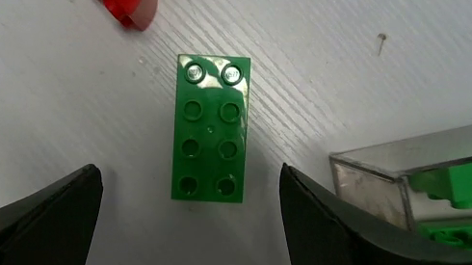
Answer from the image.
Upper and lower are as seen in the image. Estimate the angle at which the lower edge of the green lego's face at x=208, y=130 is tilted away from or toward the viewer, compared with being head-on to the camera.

3° away from the viewer

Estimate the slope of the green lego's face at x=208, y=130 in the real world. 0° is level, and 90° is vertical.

0°

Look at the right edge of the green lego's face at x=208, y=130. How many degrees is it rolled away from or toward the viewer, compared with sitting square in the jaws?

1° toward the viewer

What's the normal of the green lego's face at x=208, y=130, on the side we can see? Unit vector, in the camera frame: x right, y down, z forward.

[0.07, 0.05, -1.00]

